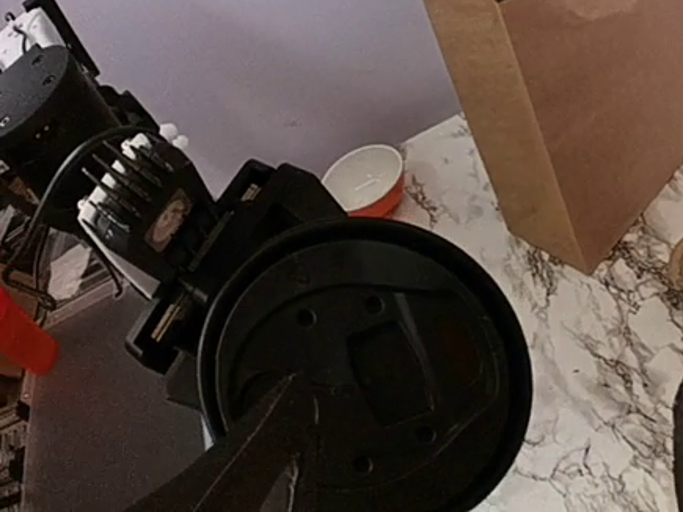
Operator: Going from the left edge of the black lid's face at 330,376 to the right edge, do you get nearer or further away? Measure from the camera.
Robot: Nearer
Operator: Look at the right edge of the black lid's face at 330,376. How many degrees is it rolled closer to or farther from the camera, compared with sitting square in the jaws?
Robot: Farther from the camera by 4 degrees
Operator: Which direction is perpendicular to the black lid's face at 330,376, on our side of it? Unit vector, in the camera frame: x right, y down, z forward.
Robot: [-0.19, -0.21, -0.96]
